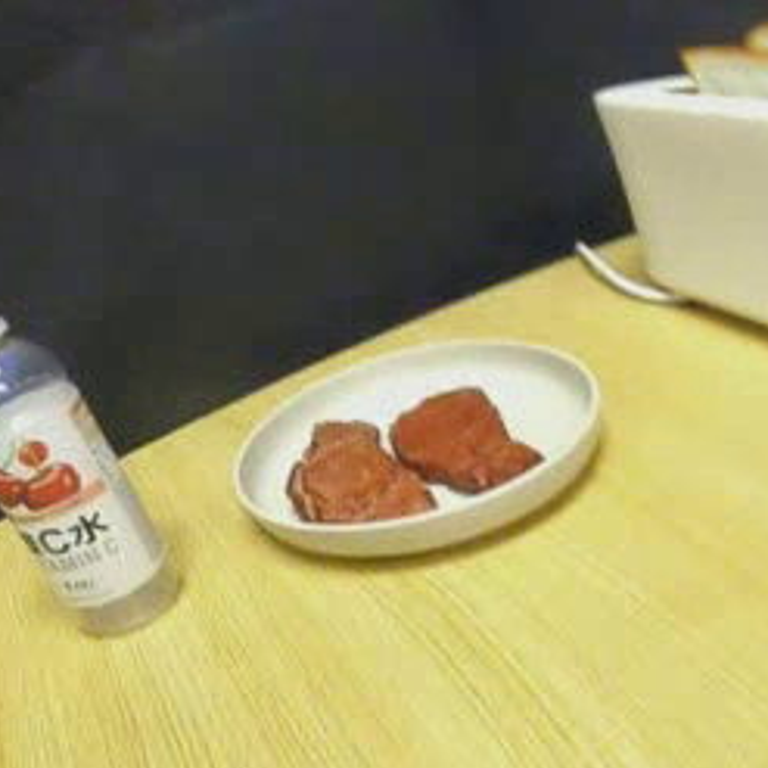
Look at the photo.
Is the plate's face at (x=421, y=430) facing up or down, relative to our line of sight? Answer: up
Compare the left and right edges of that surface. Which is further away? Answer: the left edge
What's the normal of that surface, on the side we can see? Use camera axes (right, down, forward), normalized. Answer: x=-0.33, y=-0.83, z=-0.46
